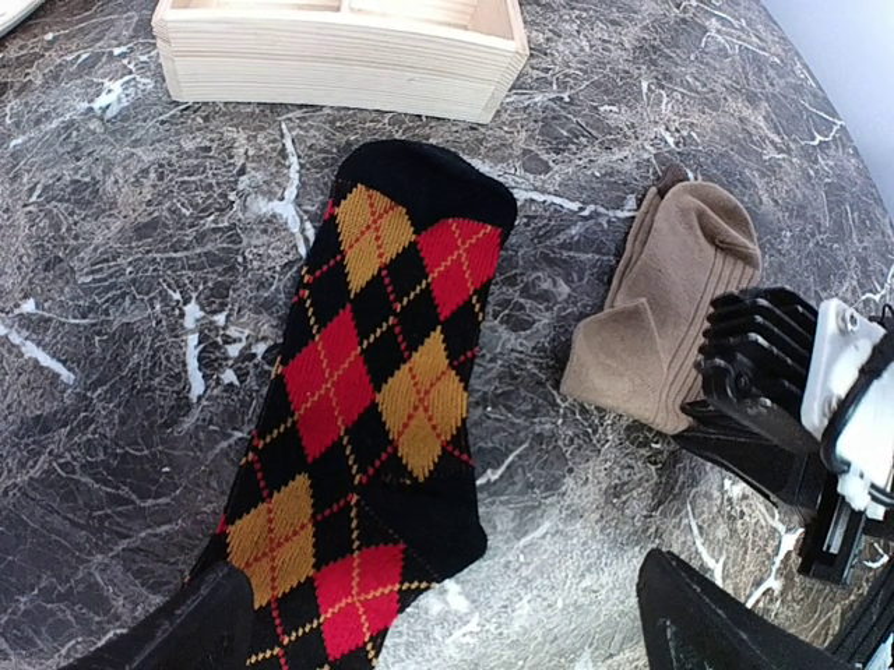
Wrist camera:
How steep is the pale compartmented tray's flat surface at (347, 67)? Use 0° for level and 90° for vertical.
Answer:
90 deg.
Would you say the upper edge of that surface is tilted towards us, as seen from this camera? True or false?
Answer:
True.
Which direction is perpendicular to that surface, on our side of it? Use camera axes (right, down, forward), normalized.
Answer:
x=0.04, y=0.97, z=-0.25
